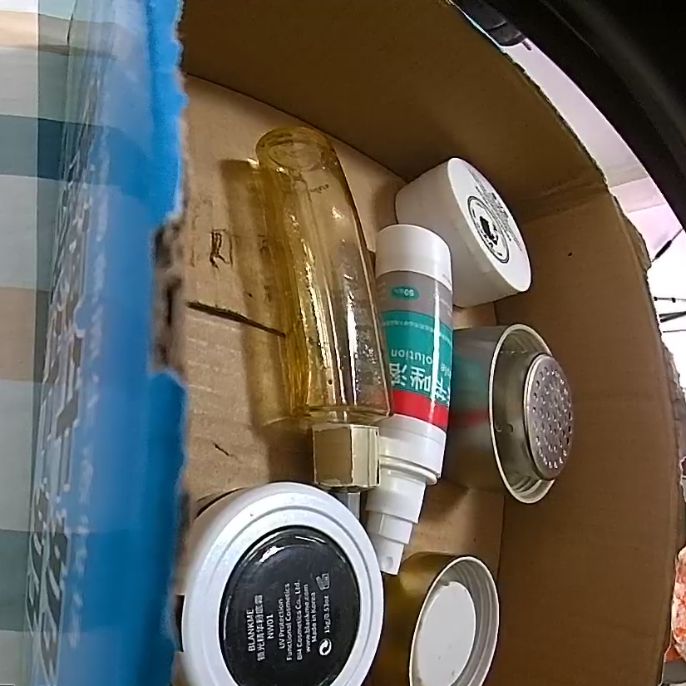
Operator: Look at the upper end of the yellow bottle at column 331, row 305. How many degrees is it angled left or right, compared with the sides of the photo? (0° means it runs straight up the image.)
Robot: 9 degrees left.
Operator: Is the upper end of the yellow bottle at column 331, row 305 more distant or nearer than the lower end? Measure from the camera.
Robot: More distant.
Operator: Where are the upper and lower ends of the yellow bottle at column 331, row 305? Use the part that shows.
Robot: column 287, row 127 and column 346, row 490
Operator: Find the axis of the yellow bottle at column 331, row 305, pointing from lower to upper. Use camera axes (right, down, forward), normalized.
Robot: [-0.07, -0.95, 0.30]
